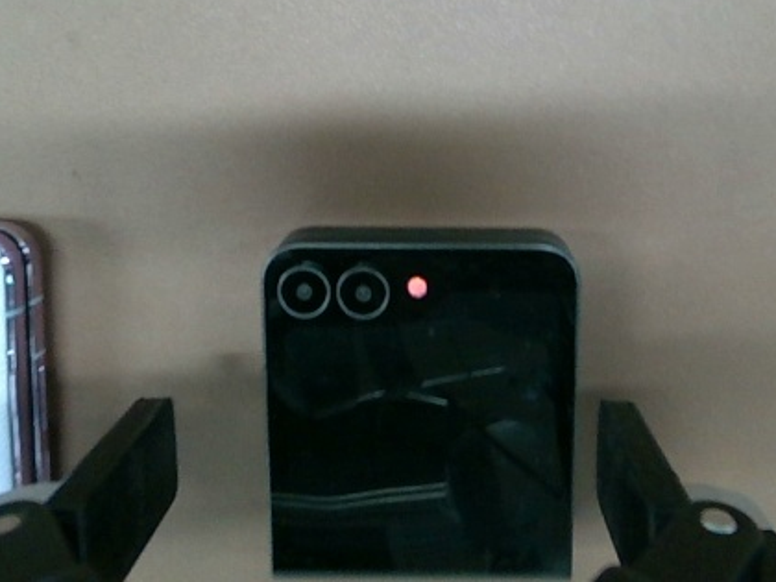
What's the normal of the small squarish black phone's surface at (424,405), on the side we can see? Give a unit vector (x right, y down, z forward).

(-0.06, 0.31, -0.95)

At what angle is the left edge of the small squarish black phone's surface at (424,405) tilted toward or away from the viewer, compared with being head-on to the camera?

1° away.

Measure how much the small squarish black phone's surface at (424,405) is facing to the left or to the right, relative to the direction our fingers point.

0°.

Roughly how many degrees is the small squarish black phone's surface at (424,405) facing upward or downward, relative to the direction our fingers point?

2° down.

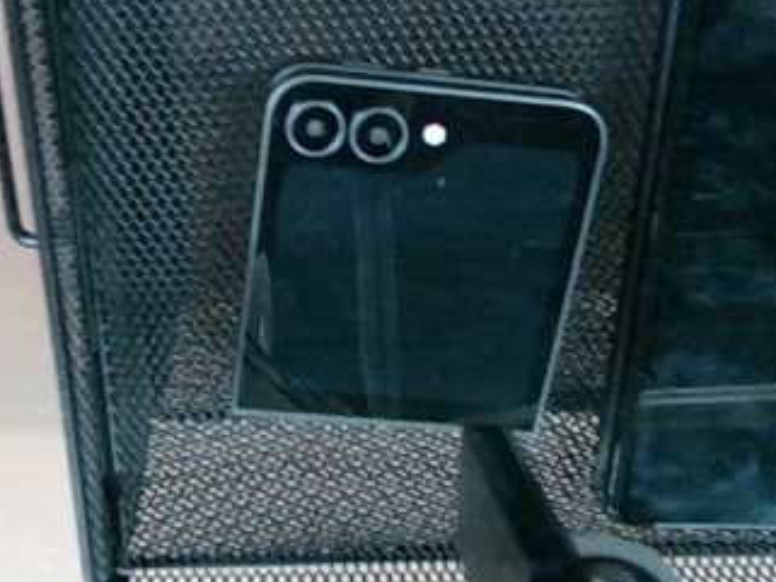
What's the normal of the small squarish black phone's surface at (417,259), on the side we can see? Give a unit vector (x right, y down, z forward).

(0.07, 0.49, -0.87)

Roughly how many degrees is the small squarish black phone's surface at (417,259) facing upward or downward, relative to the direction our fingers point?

11° down.

